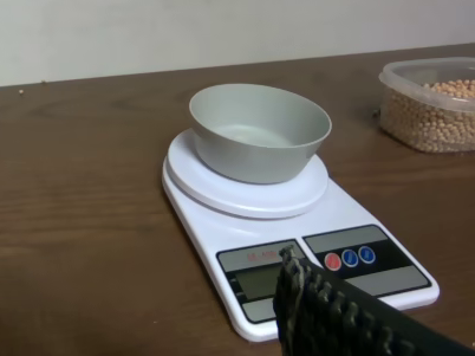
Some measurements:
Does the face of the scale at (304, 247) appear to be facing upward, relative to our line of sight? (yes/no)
yes

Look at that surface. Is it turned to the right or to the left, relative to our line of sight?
right

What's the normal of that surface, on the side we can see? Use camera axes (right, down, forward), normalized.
[0.23, -0.73, -0.65]

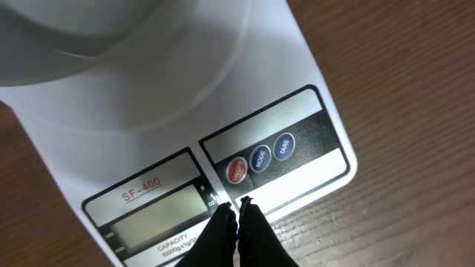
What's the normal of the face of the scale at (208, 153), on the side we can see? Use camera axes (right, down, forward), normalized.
[0.05, 0.17, -0.98]

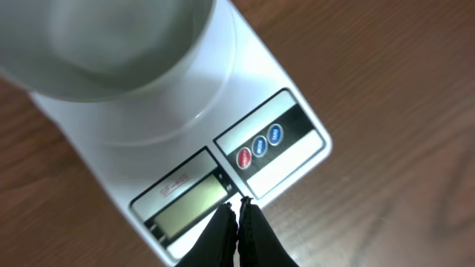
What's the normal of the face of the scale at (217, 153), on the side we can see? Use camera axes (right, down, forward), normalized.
[0.12, -0.01, -0.99]

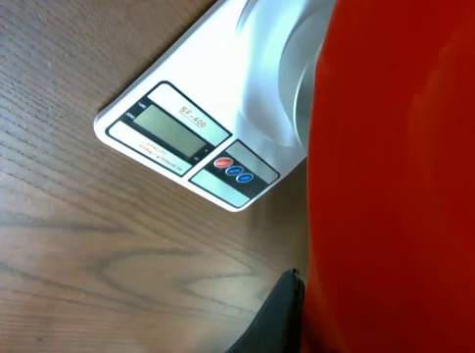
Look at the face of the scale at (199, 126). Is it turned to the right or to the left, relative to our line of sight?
right

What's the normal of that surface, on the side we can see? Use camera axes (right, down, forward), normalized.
[0.29, 0.65, -0.70]

